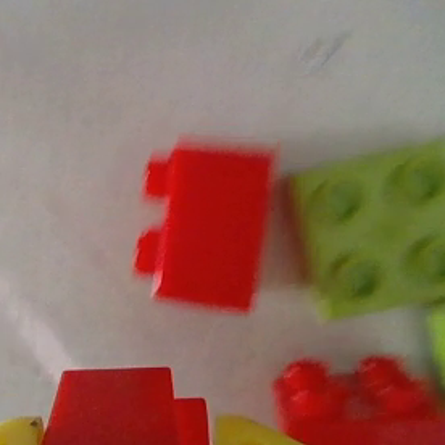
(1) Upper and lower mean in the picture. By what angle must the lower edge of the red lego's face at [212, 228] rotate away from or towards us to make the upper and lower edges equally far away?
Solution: turn it towards us by 4°
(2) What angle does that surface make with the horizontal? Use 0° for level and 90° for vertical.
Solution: 1°
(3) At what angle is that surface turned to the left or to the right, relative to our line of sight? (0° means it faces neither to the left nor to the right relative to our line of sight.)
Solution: 0°
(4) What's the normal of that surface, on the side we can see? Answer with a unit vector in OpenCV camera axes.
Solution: (0.02, 0.06, -1.00)
